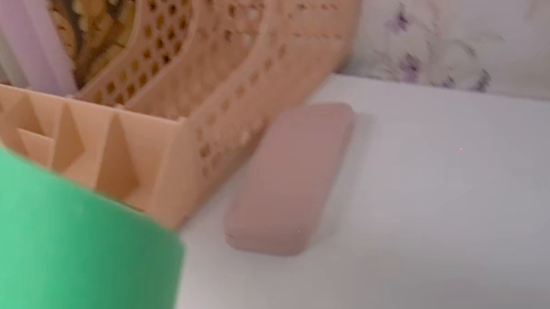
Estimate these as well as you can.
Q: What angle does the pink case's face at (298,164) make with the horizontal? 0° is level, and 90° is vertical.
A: 2 degrees
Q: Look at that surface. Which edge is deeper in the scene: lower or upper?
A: the upper edge
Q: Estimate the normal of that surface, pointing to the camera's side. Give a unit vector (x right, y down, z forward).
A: [-0.06, -0.79, -0.61]
